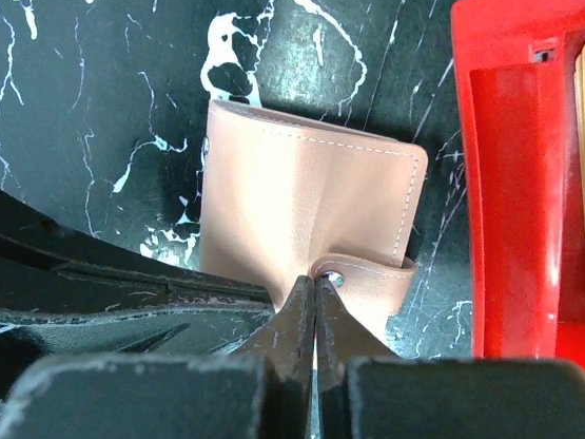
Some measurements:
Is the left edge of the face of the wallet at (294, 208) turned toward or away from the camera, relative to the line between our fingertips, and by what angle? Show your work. Normal (right, down, forward): x=-0.31, y=0.35, z=-0.89
Line between the fingertips: x=1.00, y=-0.01, z=-0.07
Result: Away from the camera by 14 degrees.
